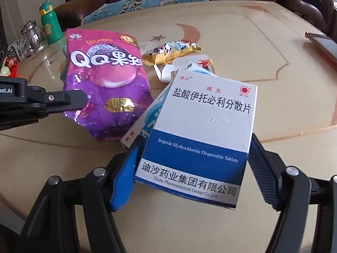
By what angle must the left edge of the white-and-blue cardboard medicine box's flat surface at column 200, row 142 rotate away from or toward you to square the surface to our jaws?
turn it away from me by 2 degrees
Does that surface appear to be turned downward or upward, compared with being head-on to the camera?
up
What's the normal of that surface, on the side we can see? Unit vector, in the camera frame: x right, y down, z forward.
[-0.11, -0.38, -0.92]
